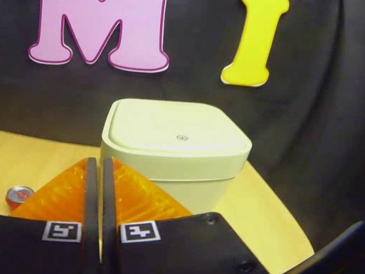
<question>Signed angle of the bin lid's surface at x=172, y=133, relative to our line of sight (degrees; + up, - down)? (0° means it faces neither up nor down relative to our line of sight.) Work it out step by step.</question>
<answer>Normal (right, down, forward): x=0.18, y=-0.87, z=-0.46
Result: 63</answer>
